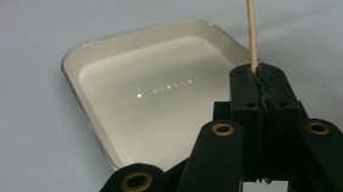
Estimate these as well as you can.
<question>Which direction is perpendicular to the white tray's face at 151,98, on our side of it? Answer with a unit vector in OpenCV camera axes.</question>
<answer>x=0.01, y=-0.69, z=-0.72</answer>
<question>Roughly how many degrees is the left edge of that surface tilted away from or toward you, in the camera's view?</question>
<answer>3 degrees away</answer>
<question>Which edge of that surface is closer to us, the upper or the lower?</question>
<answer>lower</answer>
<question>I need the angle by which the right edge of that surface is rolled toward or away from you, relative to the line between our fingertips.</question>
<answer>9 degrees away</answer>
